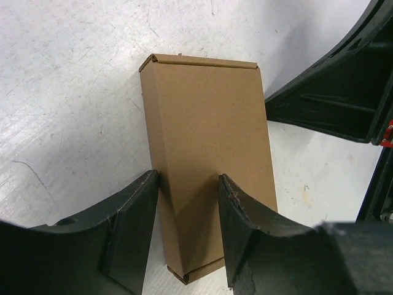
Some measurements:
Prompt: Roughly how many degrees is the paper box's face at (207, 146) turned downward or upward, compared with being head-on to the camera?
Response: Upward by 5 degrees

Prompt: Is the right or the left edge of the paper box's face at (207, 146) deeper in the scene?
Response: The right edge

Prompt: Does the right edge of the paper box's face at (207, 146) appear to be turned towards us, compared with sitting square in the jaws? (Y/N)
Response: N

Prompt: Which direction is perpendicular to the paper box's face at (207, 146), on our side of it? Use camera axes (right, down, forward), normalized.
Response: x=0.49, y=-0.07, z=-0.87

